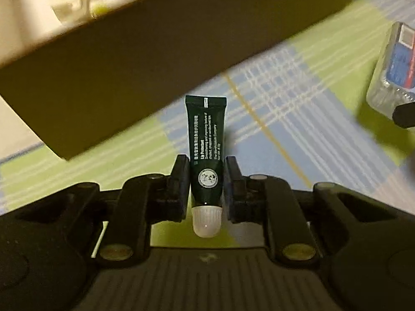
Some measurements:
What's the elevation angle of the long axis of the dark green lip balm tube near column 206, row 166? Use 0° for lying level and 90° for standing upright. 3 degrees
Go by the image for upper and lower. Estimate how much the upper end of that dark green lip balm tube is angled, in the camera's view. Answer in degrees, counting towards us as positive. -23
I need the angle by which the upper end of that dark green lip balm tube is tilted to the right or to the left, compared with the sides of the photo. 1 degree to the left
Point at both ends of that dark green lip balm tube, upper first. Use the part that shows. column 205, row 95 and column 207, row 237
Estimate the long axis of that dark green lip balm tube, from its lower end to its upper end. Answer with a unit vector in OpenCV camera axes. [-0.02, -0.92, 0.40]
